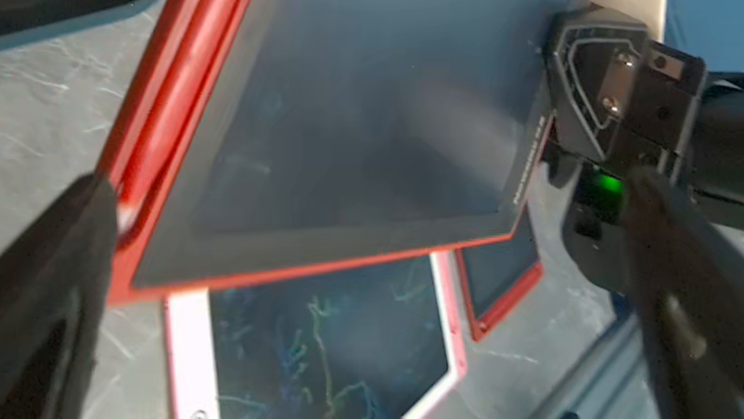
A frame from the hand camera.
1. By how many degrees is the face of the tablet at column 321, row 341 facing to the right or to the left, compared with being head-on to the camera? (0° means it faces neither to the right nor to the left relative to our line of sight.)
44° to the right.
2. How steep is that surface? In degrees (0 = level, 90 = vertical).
1°.
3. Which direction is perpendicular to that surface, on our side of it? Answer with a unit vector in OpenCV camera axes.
[0.73, 0.03, -0.68]
